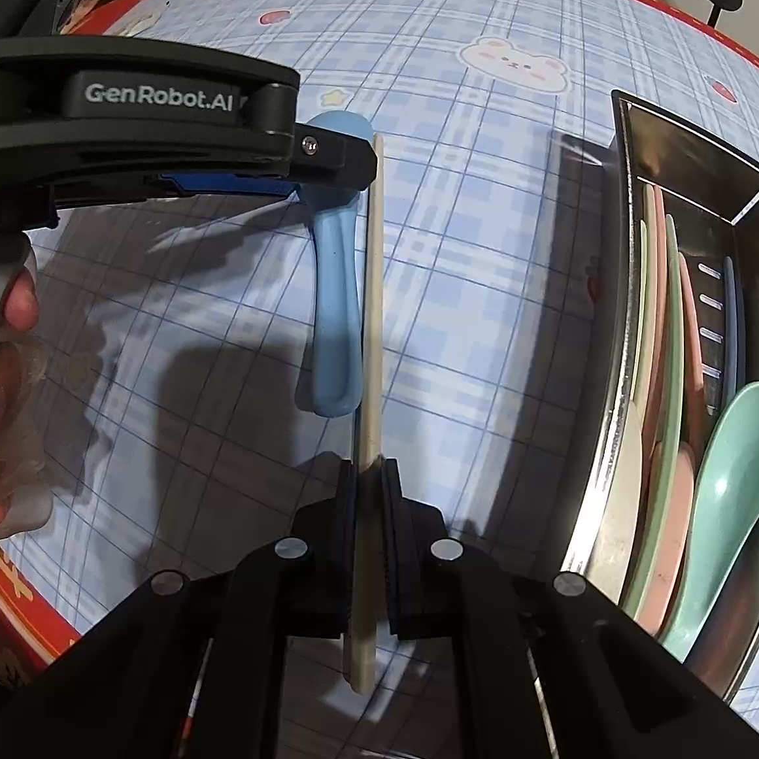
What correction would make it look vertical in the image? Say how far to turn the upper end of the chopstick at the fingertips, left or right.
Turn it 1 degree left.
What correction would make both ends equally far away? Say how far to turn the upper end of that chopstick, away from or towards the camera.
Turn it 17 degrees towards the camera.
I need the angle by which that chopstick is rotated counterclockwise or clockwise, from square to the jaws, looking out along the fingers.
1 degree clockwise.
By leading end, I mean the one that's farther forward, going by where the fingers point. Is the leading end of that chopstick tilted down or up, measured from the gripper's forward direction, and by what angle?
59 degrees up.
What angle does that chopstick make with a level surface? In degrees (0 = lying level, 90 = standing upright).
3 degrees.
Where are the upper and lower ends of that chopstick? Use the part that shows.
(376, 133) and (364, 694)
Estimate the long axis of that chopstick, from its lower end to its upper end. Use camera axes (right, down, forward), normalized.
x=0.01, y=-0.97, z=0.26
